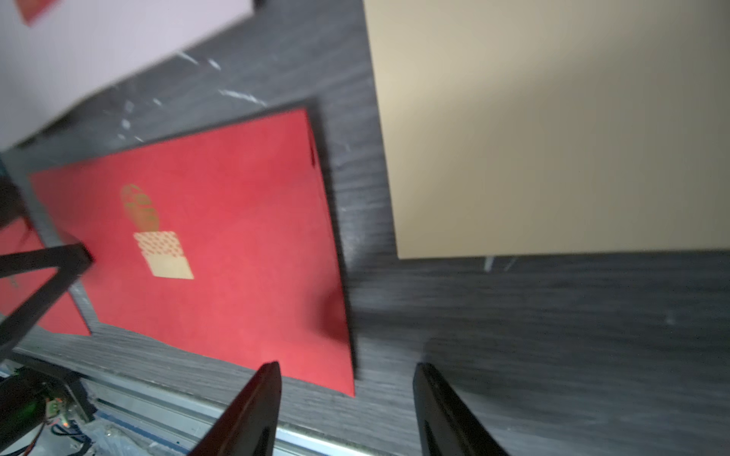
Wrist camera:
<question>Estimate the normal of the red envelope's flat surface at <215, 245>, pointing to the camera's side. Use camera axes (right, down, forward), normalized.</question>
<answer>(-0.32, 0.36, -0.88)</answer>
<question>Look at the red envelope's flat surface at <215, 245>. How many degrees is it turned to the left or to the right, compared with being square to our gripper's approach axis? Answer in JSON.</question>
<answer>{"direction": "left", "degrees": 21}</answer>
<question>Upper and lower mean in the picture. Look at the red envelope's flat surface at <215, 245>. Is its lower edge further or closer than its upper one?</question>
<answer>Further.</answer>
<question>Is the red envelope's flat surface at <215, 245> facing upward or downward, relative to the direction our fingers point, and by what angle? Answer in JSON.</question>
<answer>{"direction": "up", "degrees": 4}</answer>
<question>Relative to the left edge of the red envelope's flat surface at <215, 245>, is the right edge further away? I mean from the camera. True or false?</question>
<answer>False.</answer>
